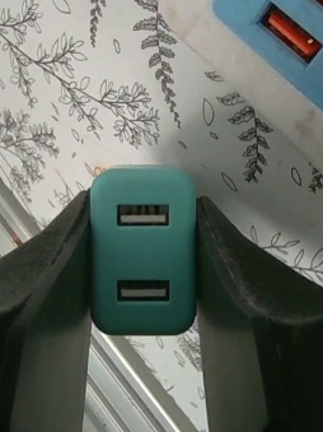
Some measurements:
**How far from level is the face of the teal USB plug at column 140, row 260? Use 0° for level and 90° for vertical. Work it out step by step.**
Normal (right, down, forward): [0.02, 0.17, -0.98]
Up: [-0.65, 0.41, -0.64]
Result: 47 degrees.

